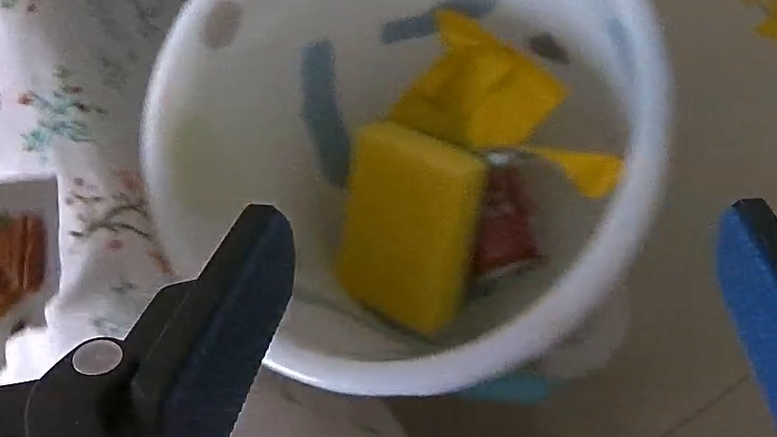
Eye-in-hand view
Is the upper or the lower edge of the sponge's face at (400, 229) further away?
The lower edge
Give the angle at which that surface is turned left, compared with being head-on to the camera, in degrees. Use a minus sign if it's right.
28
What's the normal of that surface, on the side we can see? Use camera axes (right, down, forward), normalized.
(-0.47, 0.27, -0.84)
